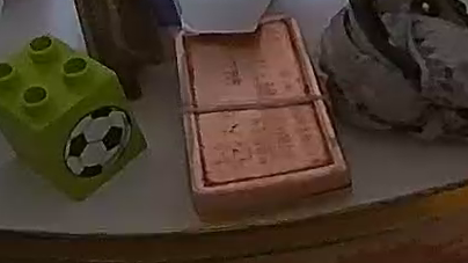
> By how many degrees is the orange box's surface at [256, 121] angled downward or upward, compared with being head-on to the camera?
upward by 38°
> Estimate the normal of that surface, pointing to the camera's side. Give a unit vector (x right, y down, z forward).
(-0.15, -0.60, -0.79)
